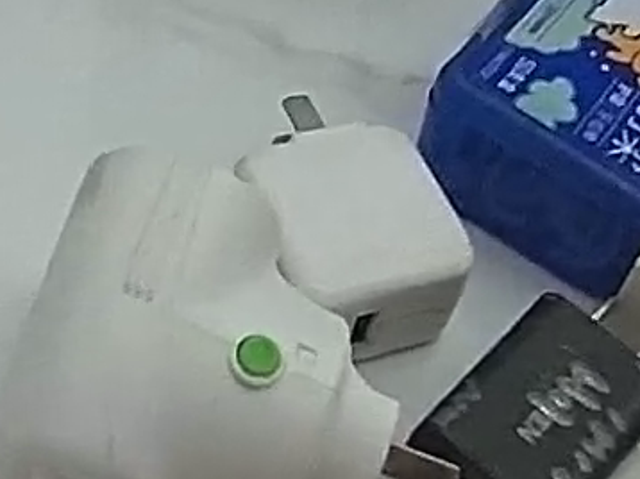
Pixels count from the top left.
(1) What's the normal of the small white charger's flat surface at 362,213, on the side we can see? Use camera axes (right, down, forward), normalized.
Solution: x=0.18, y=-0.61, z=-0.77
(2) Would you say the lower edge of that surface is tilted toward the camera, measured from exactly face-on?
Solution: Yes
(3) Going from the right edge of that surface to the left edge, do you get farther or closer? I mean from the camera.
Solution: Closer
